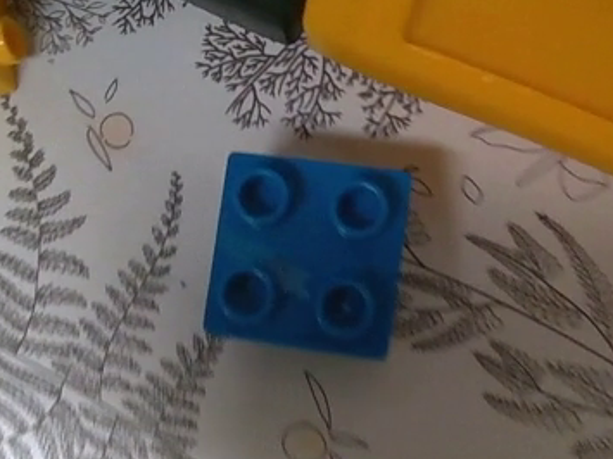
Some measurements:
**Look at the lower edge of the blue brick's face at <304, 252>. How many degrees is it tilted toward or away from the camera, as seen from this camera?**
5° toward the camera

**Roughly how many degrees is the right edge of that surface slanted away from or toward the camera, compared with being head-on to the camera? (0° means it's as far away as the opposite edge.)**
5° toward the camera

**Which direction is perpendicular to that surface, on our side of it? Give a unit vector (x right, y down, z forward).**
x=-0.08, y=-0.13, z=-0.99

